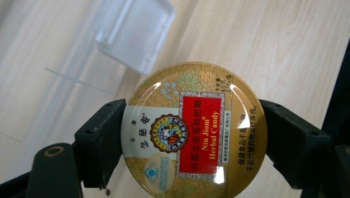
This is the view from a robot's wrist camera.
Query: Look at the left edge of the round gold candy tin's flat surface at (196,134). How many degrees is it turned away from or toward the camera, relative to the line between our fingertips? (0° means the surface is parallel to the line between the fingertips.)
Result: Away by 2 degrees.
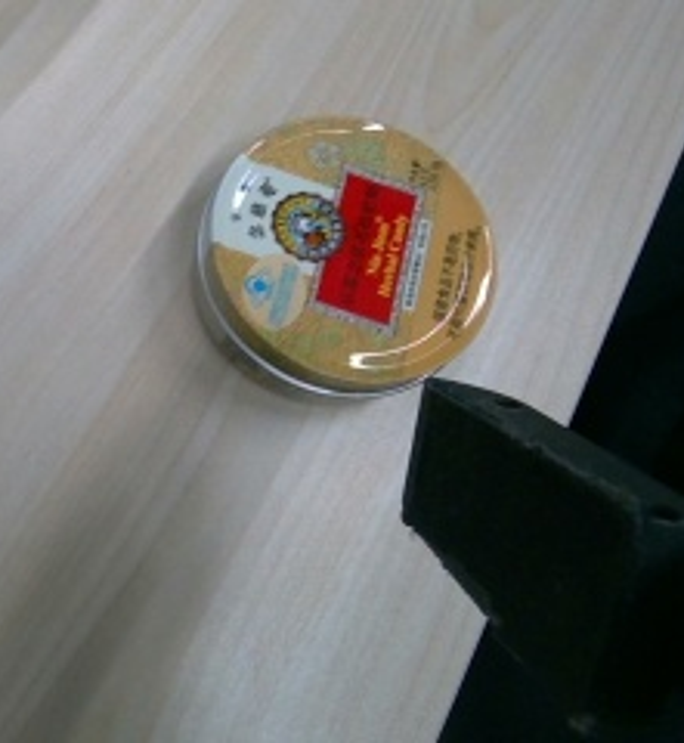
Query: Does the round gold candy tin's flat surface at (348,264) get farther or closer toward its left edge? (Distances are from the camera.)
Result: Closer.
